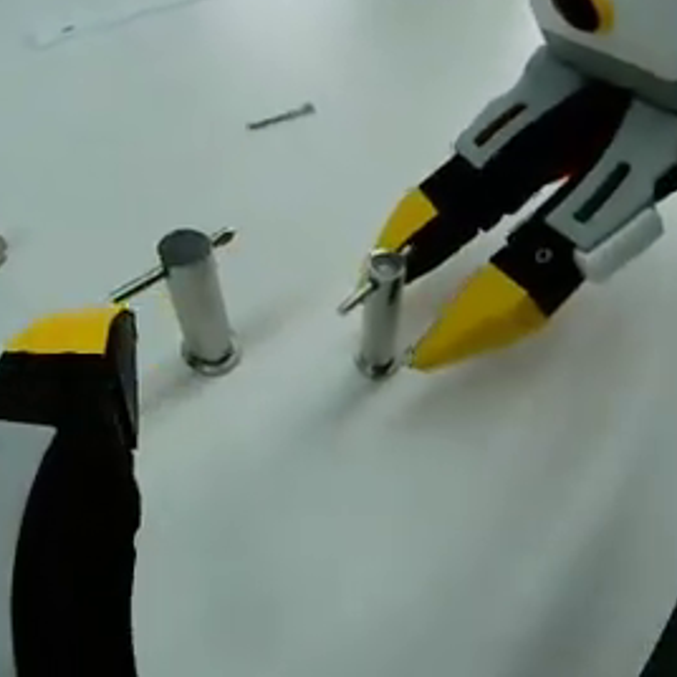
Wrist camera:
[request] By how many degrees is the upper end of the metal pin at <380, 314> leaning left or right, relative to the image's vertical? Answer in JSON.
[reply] {"direction": "right", "degrees": 5}
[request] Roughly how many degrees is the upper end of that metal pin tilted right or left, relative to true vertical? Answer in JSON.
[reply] {"direction": "left", "degrees": 1}
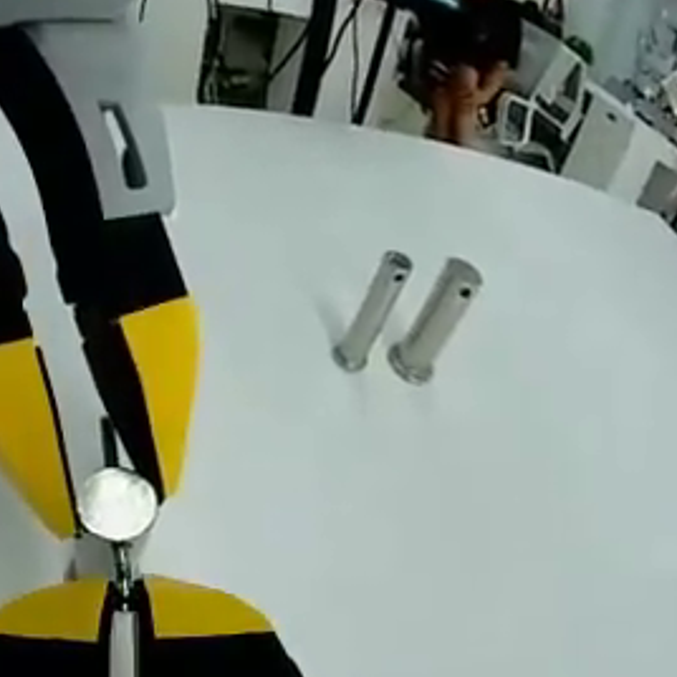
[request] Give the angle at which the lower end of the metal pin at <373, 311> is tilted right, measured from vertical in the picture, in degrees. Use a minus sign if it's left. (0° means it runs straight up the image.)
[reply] -27
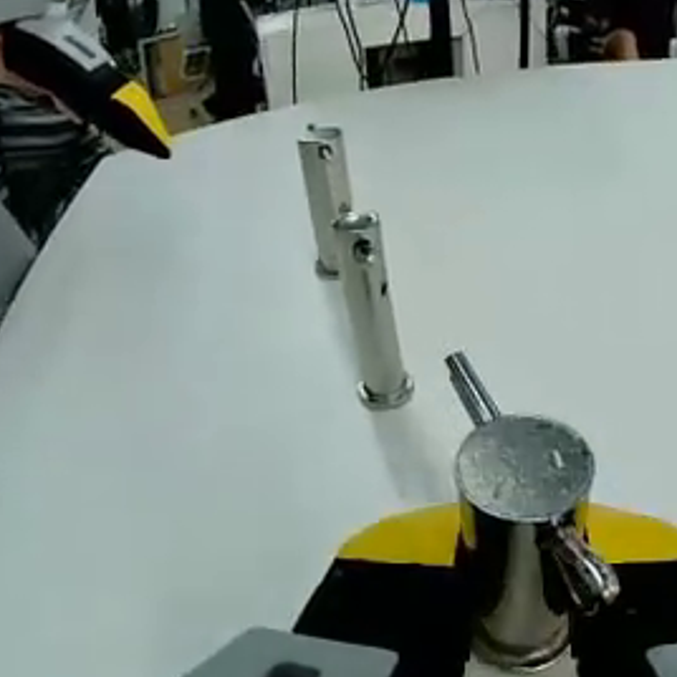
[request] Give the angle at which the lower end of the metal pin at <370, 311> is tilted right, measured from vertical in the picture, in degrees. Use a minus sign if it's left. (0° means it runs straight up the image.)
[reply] 10
